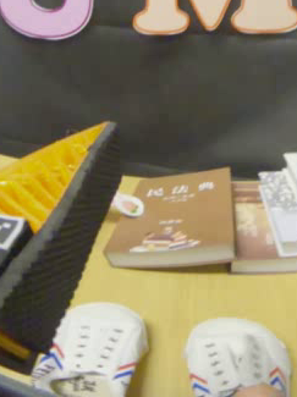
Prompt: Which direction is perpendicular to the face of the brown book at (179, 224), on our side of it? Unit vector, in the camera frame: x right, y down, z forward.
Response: x=-0.27, y=-0.83, z=-0.49

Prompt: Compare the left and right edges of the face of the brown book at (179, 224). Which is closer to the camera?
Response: the right edge

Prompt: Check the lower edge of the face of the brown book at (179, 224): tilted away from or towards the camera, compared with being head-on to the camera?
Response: towards the camera

